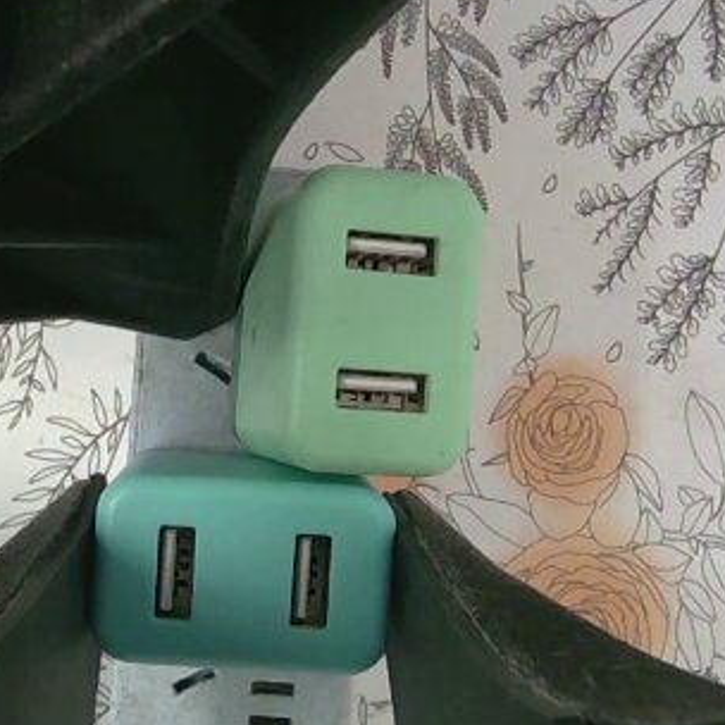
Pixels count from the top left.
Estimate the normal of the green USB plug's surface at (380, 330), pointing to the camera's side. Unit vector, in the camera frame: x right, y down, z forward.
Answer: [0.21, -0.03, -0.98]
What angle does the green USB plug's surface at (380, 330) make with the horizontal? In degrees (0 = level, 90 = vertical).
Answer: 5 deg
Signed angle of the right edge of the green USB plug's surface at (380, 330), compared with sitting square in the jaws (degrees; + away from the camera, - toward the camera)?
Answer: 6
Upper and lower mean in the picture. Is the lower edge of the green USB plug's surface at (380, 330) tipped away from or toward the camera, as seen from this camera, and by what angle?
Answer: toward the camera by 4 deg
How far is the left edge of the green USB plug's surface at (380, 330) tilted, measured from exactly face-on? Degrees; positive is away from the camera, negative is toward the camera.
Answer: -13
